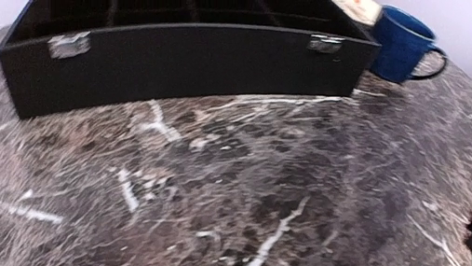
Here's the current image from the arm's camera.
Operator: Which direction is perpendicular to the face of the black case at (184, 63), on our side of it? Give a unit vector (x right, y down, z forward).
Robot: [0.24, 0.72, -0.66]
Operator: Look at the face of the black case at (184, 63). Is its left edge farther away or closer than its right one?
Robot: closer
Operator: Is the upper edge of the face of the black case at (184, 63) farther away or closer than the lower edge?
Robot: closer
